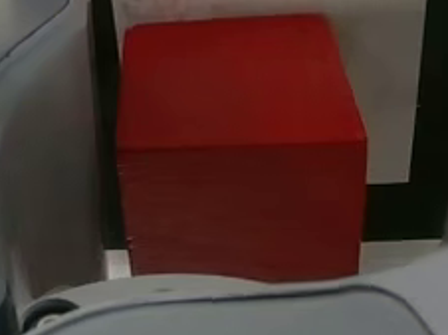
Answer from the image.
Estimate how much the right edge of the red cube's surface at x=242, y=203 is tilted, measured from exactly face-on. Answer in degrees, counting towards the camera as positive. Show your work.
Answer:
Normal (right, down, forward): x=0.04, y=0.60, z=-0.80
Result: -4
